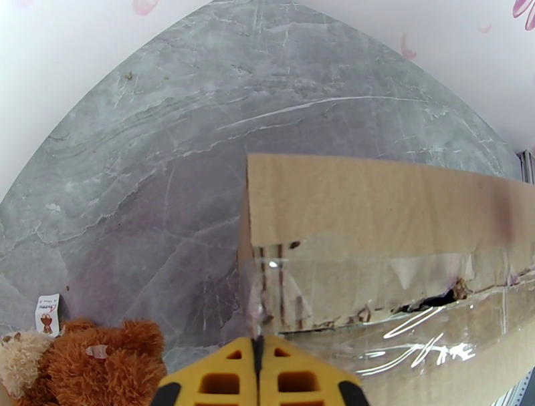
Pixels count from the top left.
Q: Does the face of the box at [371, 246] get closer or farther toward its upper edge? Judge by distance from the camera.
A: farther
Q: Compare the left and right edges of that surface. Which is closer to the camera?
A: the left edge
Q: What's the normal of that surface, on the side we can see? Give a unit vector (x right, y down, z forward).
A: [0.13, -0.35, -0.93]
